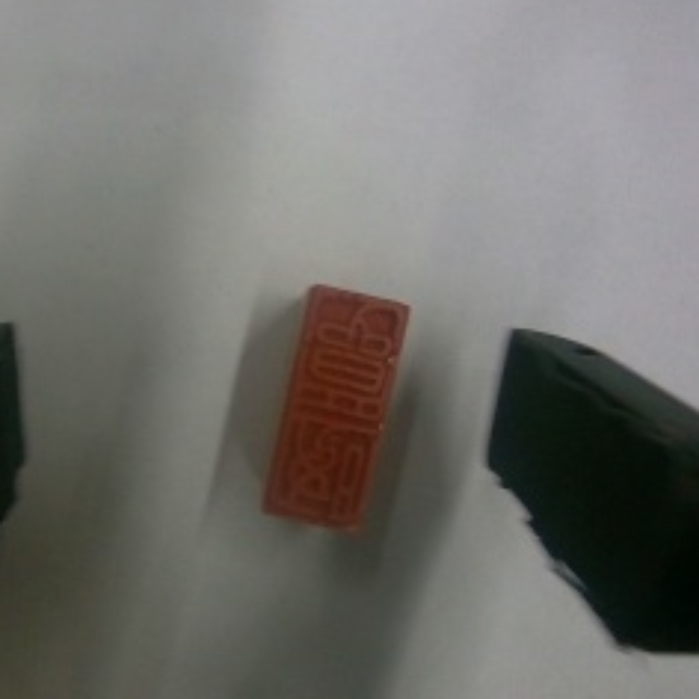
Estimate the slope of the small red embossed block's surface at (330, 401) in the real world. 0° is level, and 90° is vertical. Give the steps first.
Normal (right, down, forward): [0.21, -0.01, -0.98]
Up: [0.14, -0.01, -0.99]
Result: 4 degrees
